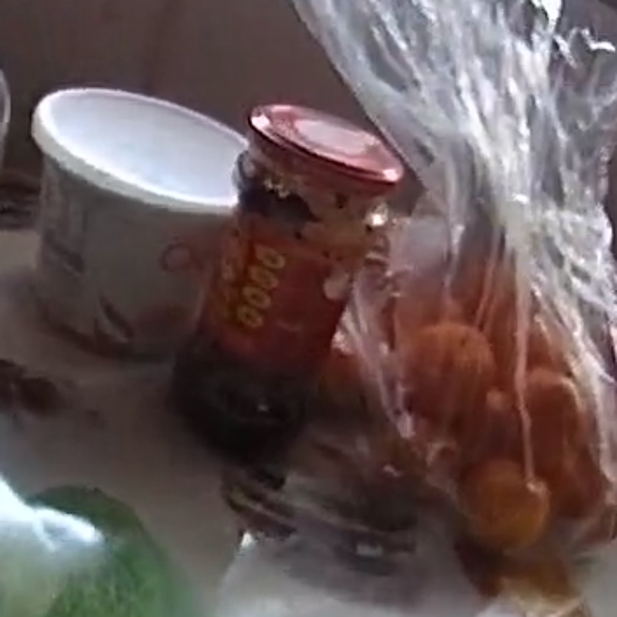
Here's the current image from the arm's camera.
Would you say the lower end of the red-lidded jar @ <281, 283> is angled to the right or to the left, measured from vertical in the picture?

To the left

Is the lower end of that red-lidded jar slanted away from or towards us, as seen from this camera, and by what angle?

25 deg away from us

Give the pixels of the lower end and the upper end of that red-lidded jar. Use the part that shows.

<216, 448> and <336, 116>

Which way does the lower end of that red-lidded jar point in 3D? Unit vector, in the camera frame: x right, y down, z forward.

[-0.36, 0.83, 0.42]

